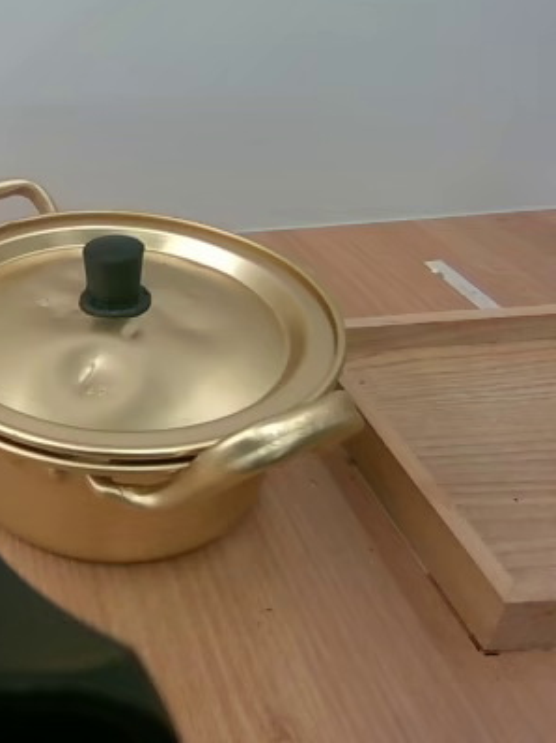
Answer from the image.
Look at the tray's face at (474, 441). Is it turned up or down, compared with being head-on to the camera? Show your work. Normal (right, down, forward): [0.16, -0.80, -0.58]
Result: Up.
